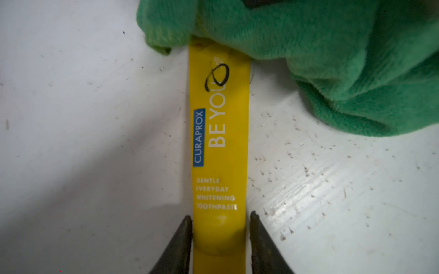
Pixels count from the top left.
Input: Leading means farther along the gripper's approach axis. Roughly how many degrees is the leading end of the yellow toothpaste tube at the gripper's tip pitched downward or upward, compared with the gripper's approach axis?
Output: 57° upward
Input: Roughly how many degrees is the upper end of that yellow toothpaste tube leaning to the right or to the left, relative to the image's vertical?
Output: 1° to the left
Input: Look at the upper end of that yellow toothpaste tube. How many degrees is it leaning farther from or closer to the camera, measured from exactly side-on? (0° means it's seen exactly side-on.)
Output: 2° farther from the camera
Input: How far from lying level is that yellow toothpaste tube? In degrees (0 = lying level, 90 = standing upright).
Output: 0°
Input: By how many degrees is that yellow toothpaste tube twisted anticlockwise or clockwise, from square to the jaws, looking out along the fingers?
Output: 0°
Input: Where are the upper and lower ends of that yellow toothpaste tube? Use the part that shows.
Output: (218, 38) and (221, 273)
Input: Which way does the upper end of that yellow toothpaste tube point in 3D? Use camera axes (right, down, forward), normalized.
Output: [-0.01, -1.00, 0.09]
